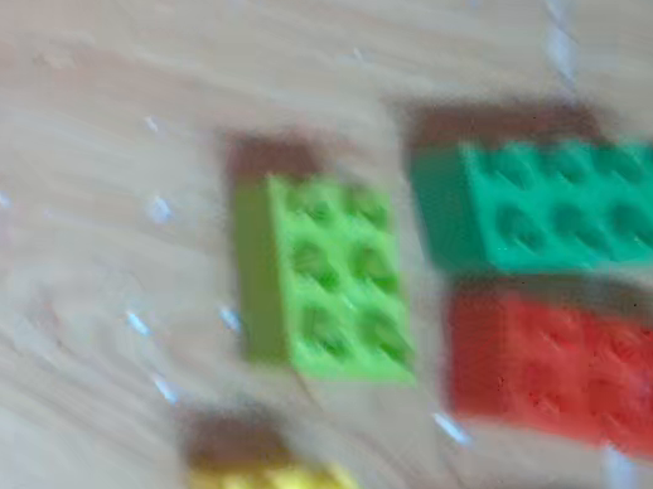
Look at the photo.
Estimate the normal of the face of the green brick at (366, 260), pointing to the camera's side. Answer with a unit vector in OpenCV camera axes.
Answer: (0.54, -0.17, -0.82)
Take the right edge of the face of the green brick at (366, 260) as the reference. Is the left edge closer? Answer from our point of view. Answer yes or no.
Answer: Yes.
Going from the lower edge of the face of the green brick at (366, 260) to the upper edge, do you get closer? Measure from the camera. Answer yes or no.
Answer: No.
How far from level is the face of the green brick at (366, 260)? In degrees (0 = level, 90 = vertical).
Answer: 7°.
